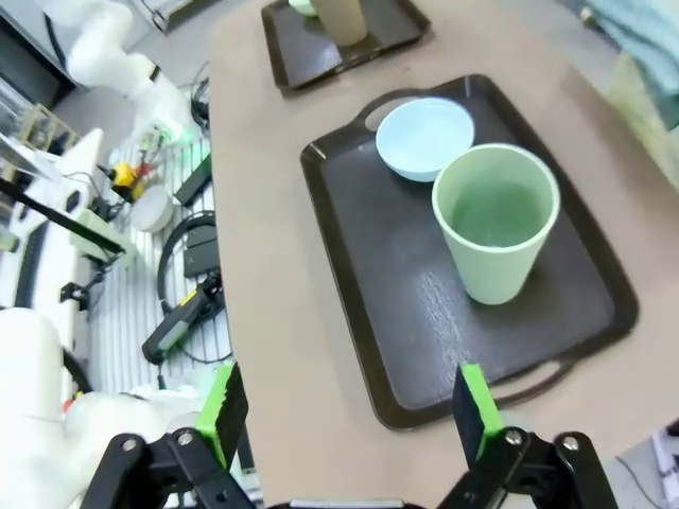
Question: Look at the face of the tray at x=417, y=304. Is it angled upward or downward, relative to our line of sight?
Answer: up

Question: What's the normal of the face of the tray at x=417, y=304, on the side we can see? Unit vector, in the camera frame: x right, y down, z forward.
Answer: x=-0.35, y=-0.38, z=-0.86

